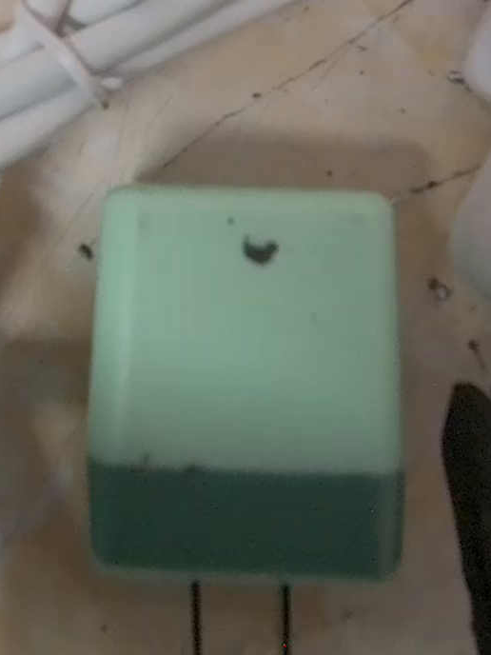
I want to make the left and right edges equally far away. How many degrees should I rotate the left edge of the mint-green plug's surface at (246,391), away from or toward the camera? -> Turn it away from the camera by 4 degrees
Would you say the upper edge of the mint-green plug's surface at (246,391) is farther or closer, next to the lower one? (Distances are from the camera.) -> Closer
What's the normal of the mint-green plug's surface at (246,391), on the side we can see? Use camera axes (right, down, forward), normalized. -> (0.07, 0.28, -0.96)
